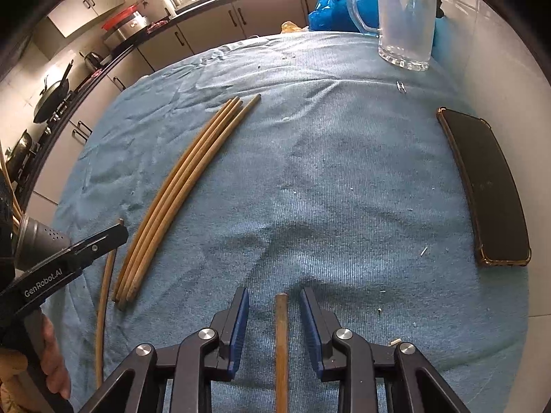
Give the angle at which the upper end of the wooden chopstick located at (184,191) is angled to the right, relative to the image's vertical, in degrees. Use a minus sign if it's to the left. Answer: 33
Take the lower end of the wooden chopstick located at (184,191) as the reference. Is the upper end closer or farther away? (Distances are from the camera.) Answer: Farther away.
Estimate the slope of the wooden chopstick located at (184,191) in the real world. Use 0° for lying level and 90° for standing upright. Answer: 1 degree.
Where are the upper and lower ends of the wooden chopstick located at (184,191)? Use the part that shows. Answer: (260,94) and (128,300)
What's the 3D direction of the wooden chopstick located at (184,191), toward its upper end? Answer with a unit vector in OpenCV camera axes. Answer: x=0.46, y=-0.83, z=0.31
